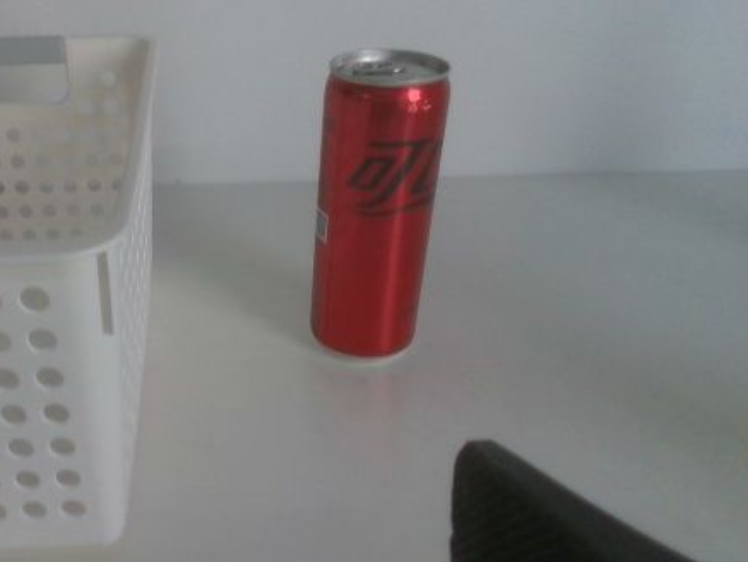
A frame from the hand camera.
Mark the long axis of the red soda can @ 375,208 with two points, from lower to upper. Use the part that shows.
361,356 and 391,51
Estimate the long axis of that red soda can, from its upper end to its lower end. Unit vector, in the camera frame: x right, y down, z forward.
(-0.08, 0.85, 0.52)
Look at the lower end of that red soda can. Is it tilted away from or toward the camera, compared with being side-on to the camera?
away
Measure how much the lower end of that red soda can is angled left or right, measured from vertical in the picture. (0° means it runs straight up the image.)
6 deg left
